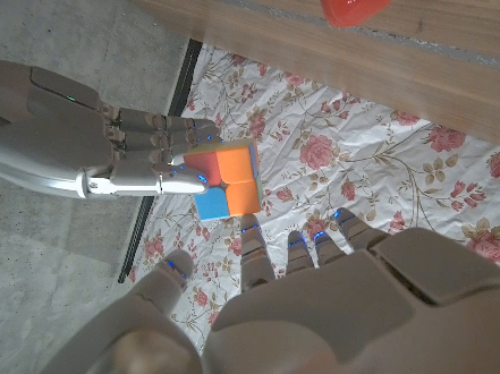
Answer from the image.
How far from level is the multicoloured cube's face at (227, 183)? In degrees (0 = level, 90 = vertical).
78°
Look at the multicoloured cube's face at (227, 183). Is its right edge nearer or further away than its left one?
Nearer
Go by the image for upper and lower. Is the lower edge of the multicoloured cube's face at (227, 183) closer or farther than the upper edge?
Farther
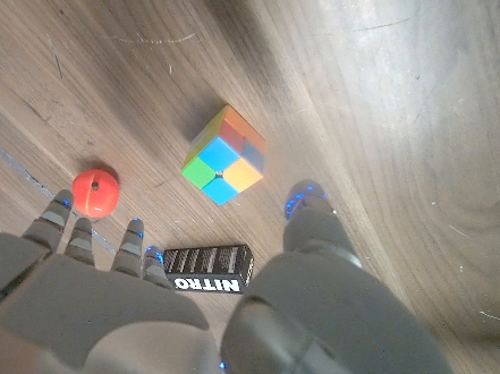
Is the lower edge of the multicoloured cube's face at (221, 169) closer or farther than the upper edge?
Farther
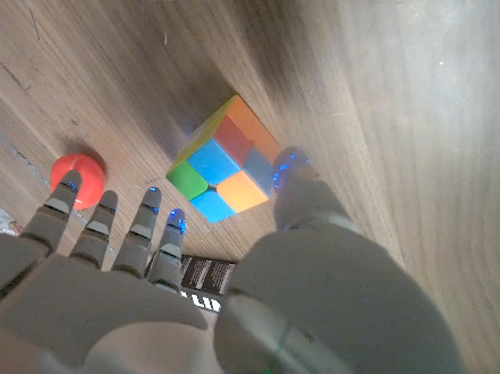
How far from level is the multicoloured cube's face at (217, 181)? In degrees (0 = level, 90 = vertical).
1°
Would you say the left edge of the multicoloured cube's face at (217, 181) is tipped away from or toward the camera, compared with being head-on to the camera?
Away
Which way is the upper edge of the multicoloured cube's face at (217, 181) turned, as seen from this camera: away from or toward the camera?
Toward
